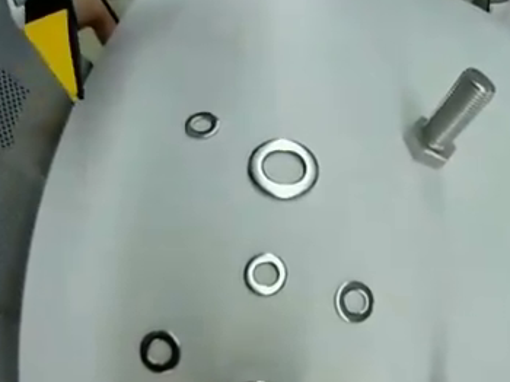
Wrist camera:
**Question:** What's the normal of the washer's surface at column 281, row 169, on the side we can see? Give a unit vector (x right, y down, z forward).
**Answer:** [0.03, -0.47, -0.88]

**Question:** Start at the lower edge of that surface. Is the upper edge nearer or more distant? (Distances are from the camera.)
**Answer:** More distant

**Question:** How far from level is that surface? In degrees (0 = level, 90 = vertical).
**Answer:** 0 degrees

